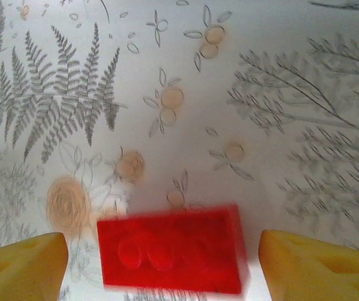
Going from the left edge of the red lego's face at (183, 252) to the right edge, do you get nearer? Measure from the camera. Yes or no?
yes
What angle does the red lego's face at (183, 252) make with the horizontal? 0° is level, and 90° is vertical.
2°
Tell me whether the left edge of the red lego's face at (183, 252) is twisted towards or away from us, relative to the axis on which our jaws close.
away from us
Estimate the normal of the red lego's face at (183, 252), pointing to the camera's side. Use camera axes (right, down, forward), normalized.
[-0.38, -0.08, -0.92]
